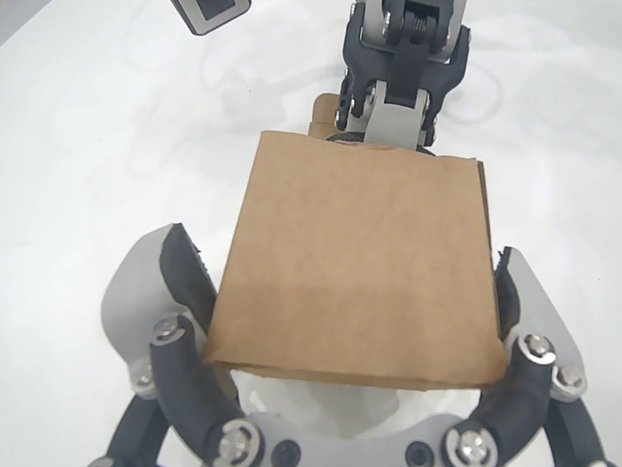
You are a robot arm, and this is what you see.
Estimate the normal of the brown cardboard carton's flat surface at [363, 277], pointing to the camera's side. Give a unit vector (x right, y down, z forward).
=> x=-0.01, y=-0.44, z=-0.90
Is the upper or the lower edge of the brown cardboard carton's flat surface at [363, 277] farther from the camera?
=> Upper.
